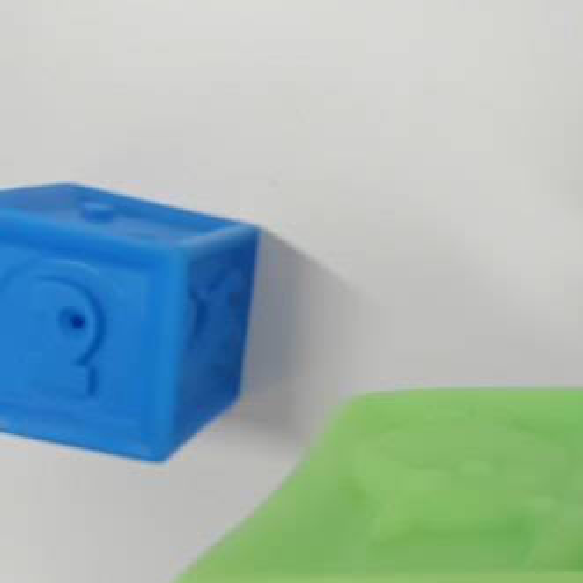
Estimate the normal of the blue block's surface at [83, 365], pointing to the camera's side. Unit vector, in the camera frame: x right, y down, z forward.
(-0.35, 0.13, -0.93)

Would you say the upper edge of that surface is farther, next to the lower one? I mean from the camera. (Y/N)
N

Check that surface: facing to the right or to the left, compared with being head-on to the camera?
left

